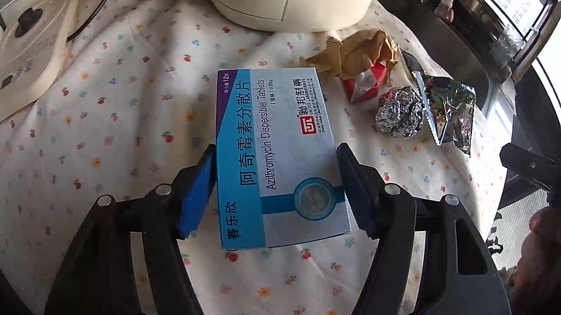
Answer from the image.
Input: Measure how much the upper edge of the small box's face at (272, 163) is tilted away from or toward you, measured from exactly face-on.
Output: 14° away
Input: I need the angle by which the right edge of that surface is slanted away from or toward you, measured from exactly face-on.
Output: 5° away
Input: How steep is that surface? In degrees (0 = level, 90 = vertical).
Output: 7°
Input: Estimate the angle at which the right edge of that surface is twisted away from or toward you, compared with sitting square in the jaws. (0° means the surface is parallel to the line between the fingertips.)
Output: 5° away
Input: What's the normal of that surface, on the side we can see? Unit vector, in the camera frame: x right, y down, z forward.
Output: [0.11, -0.27, -0.95]
